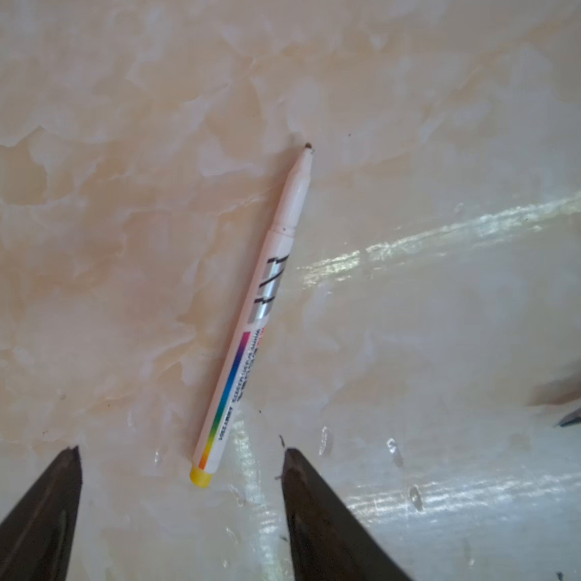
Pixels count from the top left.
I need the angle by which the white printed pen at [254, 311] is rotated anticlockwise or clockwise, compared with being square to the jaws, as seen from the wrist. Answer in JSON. {"direction": "clockwise", "degrees": 19}
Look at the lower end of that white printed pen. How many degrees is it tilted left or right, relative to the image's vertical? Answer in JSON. {"direction": "left", "degrees": 19}
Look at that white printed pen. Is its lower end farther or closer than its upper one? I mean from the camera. farther
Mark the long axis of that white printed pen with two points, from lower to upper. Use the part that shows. [195, 485] and [310, 143]
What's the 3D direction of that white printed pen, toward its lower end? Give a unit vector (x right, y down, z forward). (-0.34, 0.94, 0.07)
